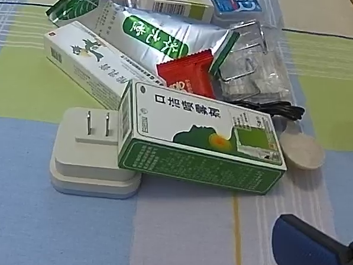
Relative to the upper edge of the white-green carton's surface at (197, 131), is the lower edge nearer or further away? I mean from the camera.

nearer

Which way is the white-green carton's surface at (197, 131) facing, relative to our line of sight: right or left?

right

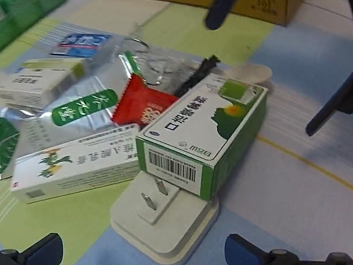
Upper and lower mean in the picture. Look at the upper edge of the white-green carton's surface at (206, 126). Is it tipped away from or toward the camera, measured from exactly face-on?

away from the camera

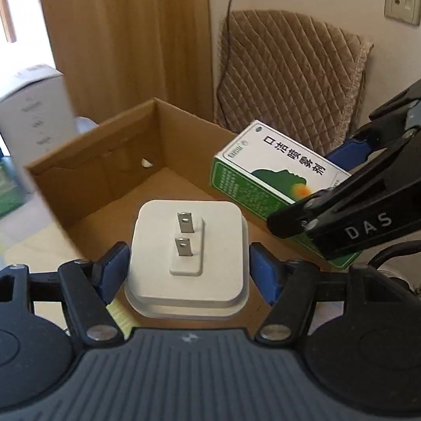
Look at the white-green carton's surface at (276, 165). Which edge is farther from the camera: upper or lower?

the upper edge

